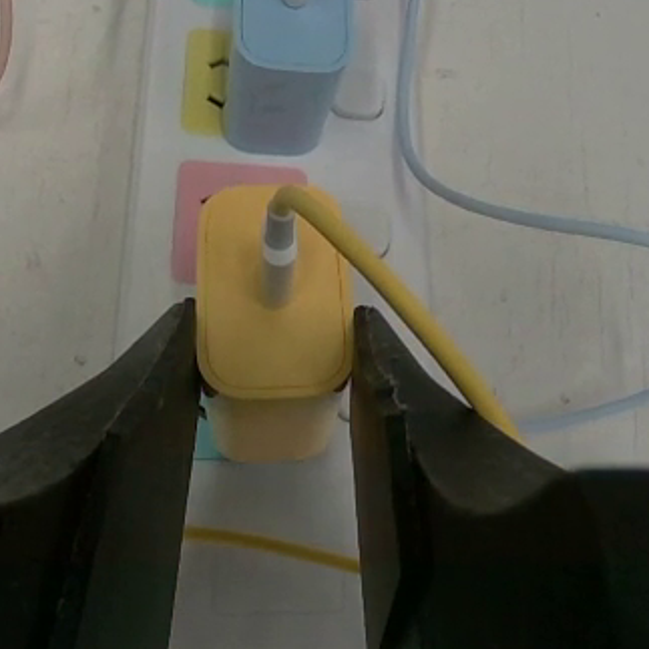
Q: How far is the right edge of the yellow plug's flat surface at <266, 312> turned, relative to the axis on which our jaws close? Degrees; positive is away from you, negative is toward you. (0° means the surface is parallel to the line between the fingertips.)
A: 2
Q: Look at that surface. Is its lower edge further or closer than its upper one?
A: closer
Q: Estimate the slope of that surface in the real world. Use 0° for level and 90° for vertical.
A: 8°
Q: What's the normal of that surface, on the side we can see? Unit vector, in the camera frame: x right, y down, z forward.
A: x=0.06, y=-0.21, z=-0.97
